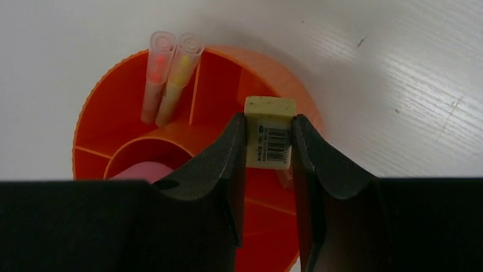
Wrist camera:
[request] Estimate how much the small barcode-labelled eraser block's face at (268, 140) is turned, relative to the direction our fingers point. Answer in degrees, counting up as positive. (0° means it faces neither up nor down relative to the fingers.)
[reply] 25
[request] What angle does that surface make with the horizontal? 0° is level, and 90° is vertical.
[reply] 23 deg
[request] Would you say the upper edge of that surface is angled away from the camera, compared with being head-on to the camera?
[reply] no
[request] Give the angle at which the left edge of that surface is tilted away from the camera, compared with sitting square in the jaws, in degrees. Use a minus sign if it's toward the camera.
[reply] 4
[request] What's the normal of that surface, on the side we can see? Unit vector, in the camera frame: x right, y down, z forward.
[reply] (-0.15, 0.57, -0.81)
